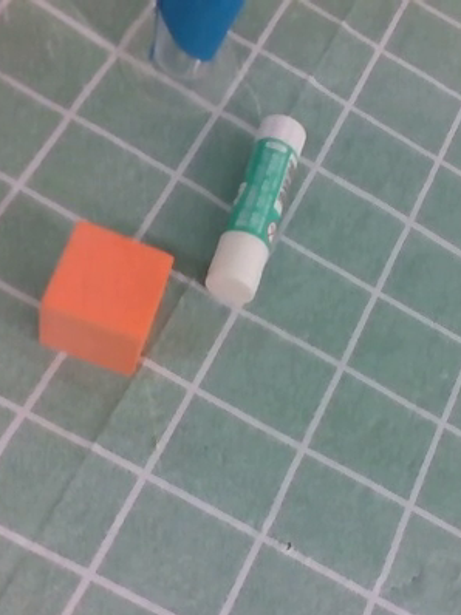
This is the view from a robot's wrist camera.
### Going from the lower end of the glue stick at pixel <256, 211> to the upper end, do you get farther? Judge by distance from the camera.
yes

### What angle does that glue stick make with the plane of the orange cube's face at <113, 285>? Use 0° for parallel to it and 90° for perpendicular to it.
2°

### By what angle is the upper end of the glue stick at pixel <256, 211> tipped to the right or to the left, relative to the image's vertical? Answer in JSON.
{"direction": "right", "degrees": 18}

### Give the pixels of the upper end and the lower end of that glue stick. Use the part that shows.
<287, 117> and <225, 302>

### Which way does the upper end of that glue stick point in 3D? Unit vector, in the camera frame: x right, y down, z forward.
x=0.28, y=-0.84, z=0.47

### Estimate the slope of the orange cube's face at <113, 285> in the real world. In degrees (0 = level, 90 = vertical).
2°

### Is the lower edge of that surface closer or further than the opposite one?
closer

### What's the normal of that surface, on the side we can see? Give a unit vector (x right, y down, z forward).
x=0.23, y=-0.39, z=-0.89

